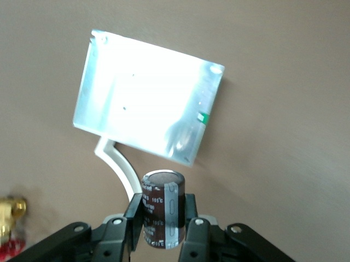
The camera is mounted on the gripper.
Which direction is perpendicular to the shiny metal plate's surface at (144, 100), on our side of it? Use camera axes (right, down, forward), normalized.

(-0.16, 0.13, -0.98)

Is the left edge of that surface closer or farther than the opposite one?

farther

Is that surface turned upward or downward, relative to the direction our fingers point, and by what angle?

down by 3 deg

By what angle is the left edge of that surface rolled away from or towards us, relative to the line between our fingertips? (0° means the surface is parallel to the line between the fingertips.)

away by 9 deg

